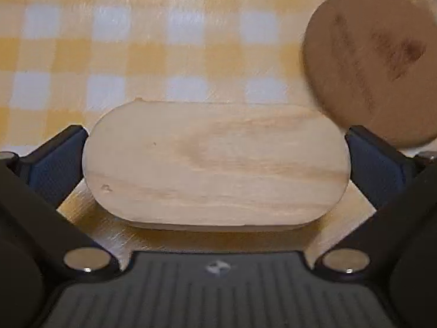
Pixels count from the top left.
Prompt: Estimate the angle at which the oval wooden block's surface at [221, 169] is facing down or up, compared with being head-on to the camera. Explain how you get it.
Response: Normal (right, down, forward): [0.02, -0.33, -0.94]
Result: up by 19 degrees

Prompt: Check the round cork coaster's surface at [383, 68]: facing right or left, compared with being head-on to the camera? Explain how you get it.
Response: Normal (right, down, forward): [0.10, -0.23, -0.97]
Result: right

